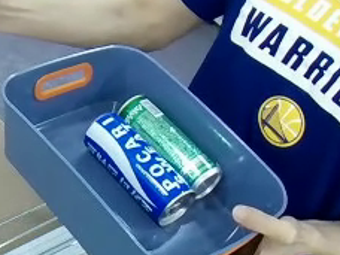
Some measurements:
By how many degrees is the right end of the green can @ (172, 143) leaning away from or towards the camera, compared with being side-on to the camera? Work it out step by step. Ends: right (216, 186); left (127, 100)
Axis, left to right (right, down, forward): [0.67, 0.65, -0.36]
Result: Towards by 20 deg
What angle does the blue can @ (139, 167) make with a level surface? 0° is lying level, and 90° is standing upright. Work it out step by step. Ends: left (91, 124); right (185, 212)
Axis, right to left (right, down, forward): [-0.69, -0.61, 0.39]
Up: [0.28, -0.72, -0.63]
Result: 0 deg
